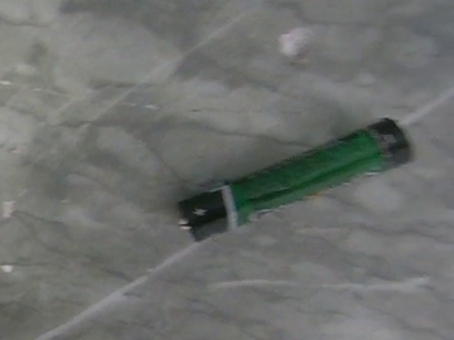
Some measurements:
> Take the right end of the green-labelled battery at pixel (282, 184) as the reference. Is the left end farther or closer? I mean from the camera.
closer
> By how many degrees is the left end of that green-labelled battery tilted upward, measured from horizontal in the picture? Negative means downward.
-23
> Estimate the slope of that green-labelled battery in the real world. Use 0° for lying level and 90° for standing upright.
1 degree
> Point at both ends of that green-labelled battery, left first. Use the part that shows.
(182, 227) and (404, 134)
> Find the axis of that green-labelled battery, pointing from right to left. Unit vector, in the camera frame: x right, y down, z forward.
x=-0.90, y=0.43, z=-0.09
